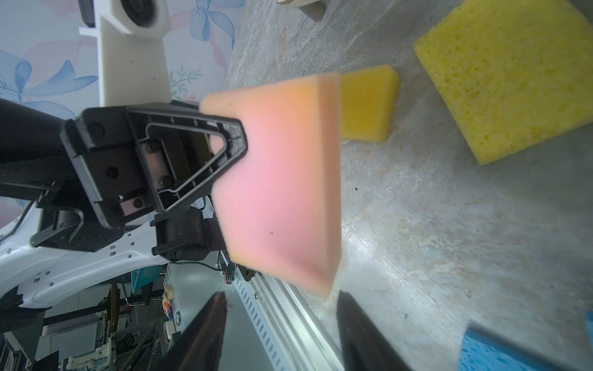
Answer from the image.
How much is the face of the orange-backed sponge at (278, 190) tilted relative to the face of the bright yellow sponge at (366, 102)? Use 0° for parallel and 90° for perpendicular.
27°
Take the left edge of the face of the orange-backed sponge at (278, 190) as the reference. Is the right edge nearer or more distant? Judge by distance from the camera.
nearer
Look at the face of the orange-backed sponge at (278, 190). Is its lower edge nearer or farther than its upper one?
farther
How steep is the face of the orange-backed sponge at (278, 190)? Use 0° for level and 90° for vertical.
30°
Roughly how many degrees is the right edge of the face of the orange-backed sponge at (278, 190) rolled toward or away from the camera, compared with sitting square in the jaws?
toward by 28°
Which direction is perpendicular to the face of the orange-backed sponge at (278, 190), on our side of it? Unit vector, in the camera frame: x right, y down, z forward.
(-0.40, 0.35, -0.85)
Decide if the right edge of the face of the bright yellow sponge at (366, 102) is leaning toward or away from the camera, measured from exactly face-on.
toward
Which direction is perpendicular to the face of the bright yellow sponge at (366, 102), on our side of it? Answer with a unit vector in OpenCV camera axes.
(-0.66, -0.04, -0.75)
